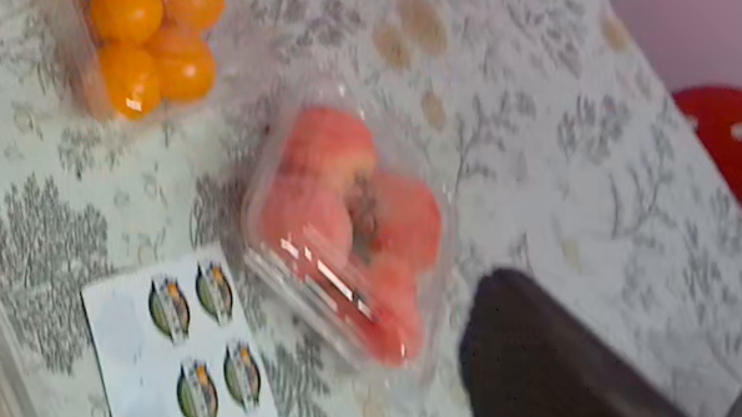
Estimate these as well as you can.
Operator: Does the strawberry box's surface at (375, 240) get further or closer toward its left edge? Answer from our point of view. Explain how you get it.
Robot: Normal (right, down, forward): (0.69, -0.35, -0.63)
Result: Closer
